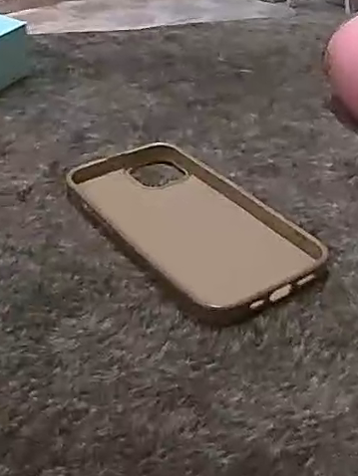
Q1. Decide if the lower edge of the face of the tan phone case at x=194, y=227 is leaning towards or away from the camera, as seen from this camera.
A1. towards the camera

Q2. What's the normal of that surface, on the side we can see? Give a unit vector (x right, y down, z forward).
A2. (-0.01, -0.82, -0.57)

